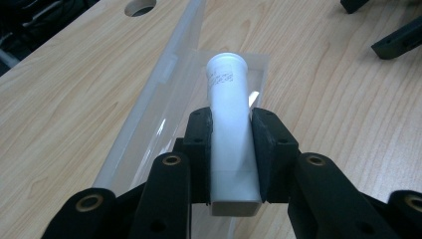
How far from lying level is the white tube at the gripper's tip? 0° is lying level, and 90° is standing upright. 4°
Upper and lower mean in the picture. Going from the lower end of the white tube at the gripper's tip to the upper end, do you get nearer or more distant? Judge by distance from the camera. more distant
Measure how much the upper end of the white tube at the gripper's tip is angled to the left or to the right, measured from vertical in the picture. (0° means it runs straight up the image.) to the left by 4°
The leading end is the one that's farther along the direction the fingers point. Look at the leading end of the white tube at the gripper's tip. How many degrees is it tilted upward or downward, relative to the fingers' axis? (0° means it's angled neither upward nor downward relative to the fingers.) upward by 37°
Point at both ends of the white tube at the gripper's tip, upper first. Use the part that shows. column 225, row 53 and column 236, row 215
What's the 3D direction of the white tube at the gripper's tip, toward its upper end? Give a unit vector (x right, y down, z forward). x=0.00, y=-0.82, z=0.58
